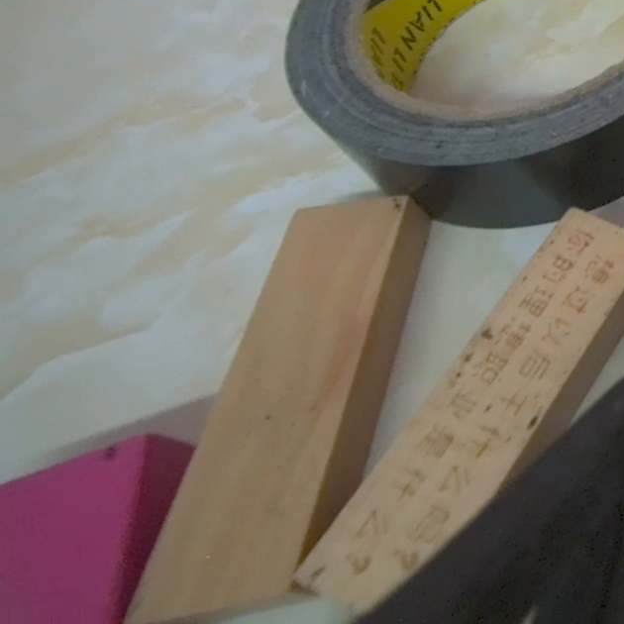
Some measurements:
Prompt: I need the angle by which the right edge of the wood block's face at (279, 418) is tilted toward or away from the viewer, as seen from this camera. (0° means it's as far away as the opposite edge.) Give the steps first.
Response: Normal (right, down, forward): x=-0.51, y=-0.36, z=-0.78
Result: 33 degrees toward the viewer.

